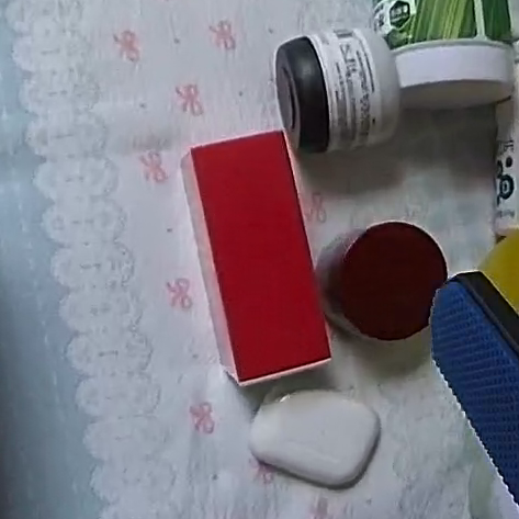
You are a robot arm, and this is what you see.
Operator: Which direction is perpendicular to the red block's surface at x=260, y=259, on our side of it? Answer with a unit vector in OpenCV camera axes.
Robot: (0.17, 0.00, -0.99)
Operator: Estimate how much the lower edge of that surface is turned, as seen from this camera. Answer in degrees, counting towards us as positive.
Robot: 0
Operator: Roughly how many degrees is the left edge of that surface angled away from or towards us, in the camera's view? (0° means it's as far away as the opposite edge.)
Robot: towards us by 10 degrees
